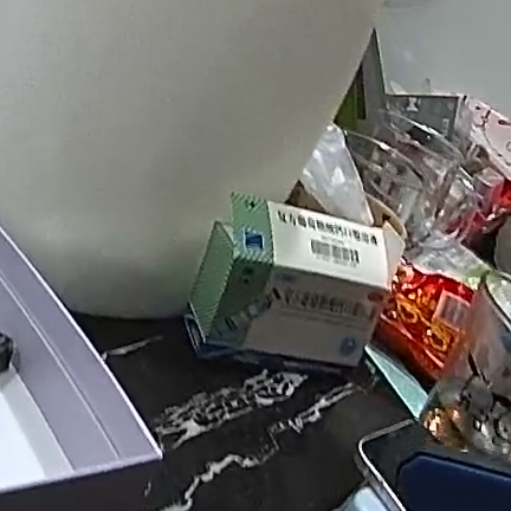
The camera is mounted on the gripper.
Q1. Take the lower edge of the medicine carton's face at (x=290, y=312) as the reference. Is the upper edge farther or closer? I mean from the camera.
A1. Closer

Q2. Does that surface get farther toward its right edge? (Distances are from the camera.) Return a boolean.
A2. True

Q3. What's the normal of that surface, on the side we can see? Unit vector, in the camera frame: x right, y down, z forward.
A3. [0.33, 0.52, -0.79]

